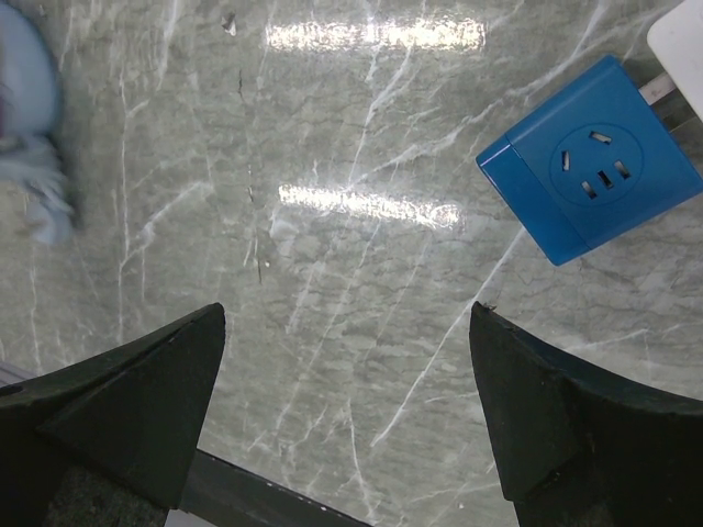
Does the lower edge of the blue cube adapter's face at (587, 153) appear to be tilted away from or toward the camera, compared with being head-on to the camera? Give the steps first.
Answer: Normal (right, down, forward): [-0.43, 0.40, -0.81]
Result: away from the camera
